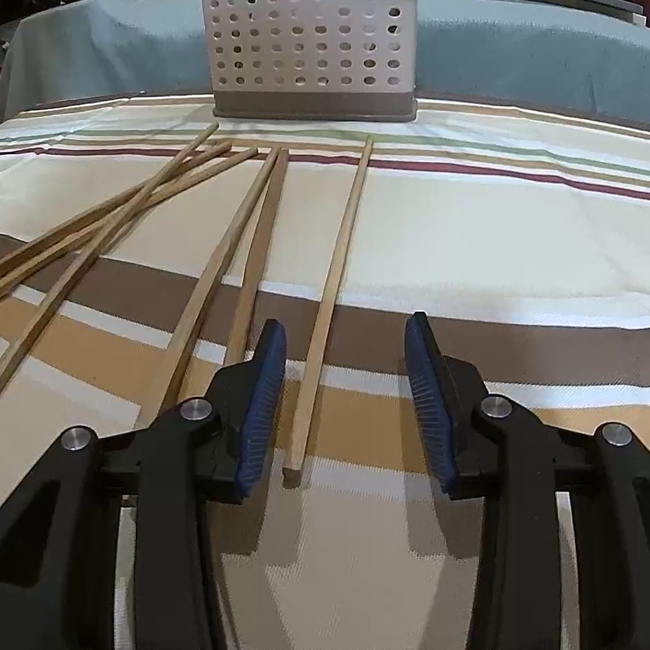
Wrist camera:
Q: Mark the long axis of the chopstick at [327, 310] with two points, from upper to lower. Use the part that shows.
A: [368, 136] and [285, 483]
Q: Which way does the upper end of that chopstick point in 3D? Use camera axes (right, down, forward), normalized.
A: x=0.17, y=-0.72, z=0.67
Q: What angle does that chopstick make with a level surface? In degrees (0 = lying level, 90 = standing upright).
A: 1°
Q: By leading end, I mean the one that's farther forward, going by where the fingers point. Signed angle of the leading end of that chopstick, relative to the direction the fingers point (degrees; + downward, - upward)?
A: -19
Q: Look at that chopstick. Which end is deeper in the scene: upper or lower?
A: upper
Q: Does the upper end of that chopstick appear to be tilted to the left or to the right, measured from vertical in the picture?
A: right
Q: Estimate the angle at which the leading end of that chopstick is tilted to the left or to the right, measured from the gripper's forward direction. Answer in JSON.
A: {"direction": "right", "degrees": 8}
